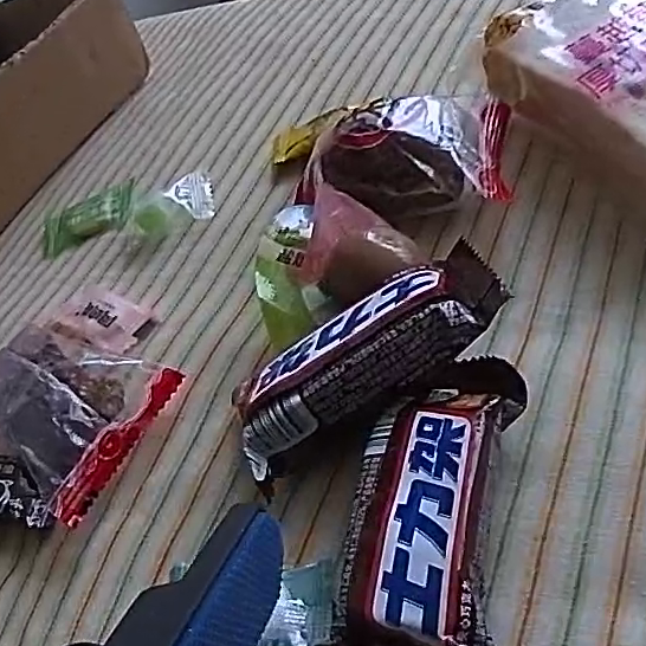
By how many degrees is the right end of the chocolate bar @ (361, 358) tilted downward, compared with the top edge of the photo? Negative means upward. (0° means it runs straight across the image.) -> -35
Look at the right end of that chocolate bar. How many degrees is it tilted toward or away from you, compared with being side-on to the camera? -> 1° toward
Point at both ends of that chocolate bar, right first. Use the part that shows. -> (490, 269) and (233, 449)
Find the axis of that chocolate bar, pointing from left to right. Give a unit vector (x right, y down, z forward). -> x=0.82, y=-0.57, z=-0.04
